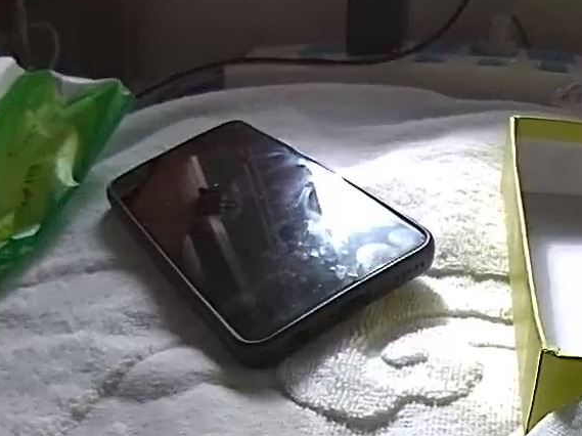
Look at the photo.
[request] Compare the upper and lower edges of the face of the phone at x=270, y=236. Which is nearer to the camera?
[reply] Lower.
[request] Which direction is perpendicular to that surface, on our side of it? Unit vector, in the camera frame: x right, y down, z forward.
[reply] (-0.19, -0.82, -0.54)
